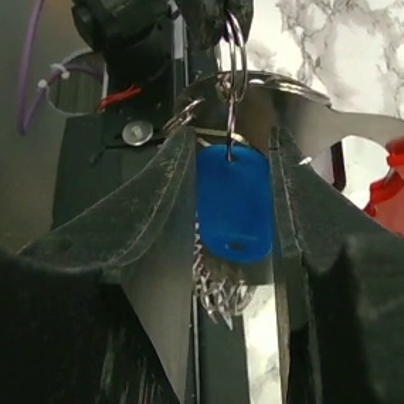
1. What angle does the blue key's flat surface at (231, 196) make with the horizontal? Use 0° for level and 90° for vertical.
56°.
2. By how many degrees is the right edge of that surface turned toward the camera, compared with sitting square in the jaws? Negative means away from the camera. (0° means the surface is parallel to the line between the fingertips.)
5
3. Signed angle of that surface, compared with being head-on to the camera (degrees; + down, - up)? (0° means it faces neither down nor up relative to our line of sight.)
27
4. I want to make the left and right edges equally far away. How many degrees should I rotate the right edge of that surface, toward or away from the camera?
Turn it away from the camera by 8°.
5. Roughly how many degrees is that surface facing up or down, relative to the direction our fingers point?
Up by 36°.
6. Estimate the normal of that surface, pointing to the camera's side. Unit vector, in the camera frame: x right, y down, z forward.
x=-0.18, y=0.46, z=-0.87
